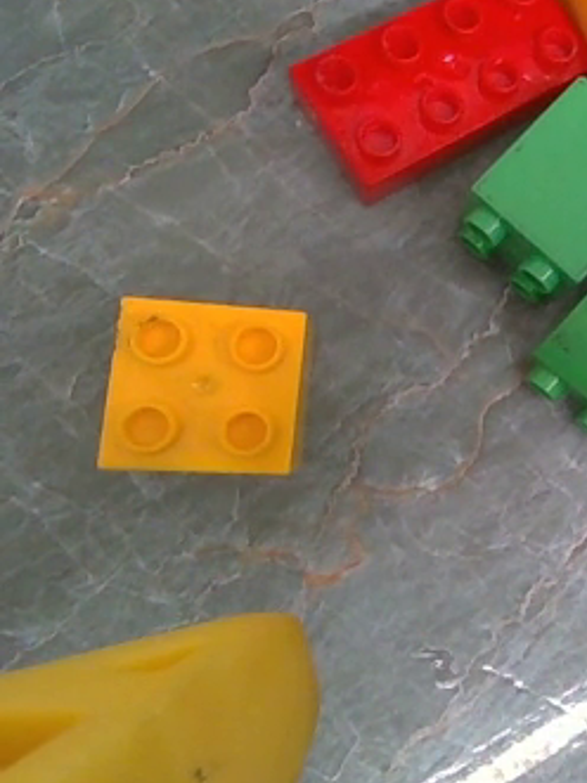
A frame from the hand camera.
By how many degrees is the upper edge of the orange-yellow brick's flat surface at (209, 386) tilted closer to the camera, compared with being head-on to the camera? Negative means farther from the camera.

-2

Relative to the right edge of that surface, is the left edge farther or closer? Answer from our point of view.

farther

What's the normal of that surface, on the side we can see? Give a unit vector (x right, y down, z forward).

(-0.08, -0.02, -1.00)

